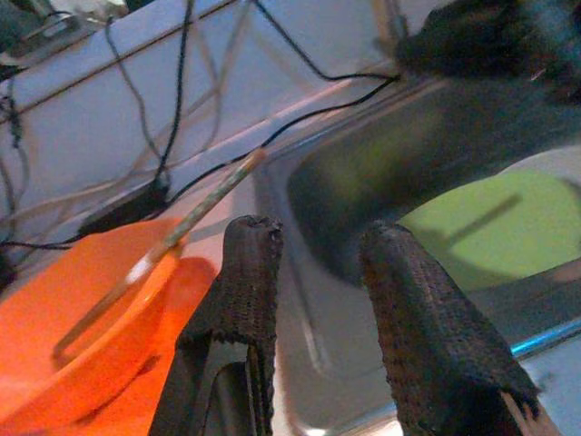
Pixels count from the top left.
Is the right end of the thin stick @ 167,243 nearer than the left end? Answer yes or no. Yes.
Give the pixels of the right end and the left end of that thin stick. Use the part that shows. 263,150 and 50,356
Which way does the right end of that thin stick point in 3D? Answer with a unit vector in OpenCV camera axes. [0.71, -0.60, -0.36]
